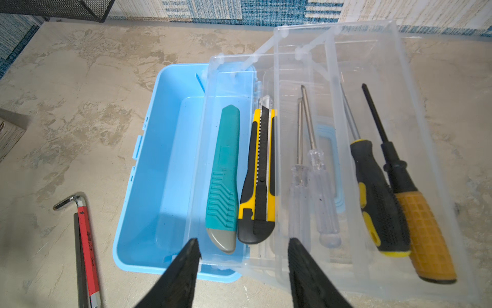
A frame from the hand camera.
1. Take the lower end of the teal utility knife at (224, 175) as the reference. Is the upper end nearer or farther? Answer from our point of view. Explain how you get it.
Ends: upper (230, 104); lower (217, 253)
Axis, lower to upper (right, down, forward): [0.04, -0.92, 0.39]
Result: farther
